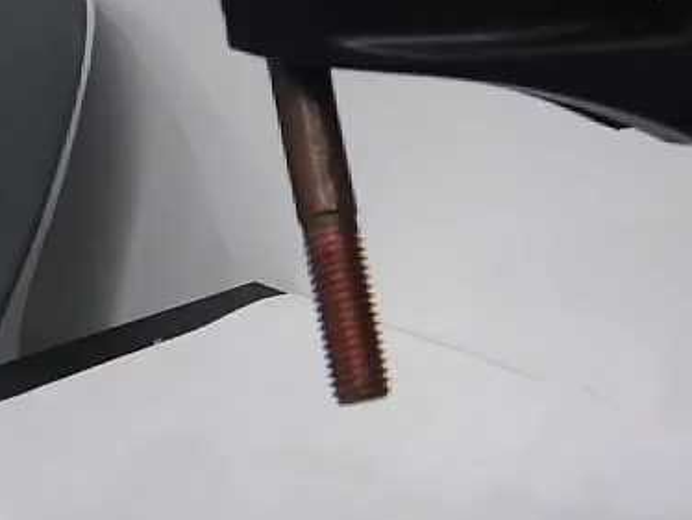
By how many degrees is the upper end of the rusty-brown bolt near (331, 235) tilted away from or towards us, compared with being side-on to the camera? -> 9° away
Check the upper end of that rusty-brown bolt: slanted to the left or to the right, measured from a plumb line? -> left
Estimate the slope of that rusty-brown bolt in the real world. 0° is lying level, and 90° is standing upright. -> 59°
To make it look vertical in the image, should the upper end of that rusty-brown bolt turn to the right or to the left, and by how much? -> turn it 11° right
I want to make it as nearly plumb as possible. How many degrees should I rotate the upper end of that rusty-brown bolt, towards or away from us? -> turn it 27° towards us
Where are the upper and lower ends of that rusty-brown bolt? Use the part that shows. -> (297, 57) and (363, 400)
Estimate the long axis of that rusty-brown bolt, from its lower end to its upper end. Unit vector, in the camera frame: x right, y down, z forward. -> x=-0.19, y=-0.97, z=0.13
